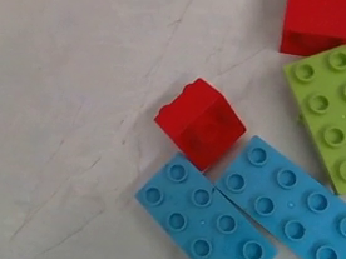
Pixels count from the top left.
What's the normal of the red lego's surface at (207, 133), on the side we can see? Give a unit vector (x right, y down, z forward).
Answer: [0.51, 0.51, -0.70]
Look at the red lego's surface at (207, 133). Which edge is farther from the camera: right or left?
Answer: Right
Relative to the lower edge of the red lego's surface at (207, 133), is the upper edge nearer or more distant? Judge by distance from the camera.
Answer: Nearer
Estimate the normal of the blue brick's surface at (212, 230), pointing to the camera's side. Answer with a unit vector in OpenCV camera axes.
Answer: [-0.14, -0.19, -0.97]
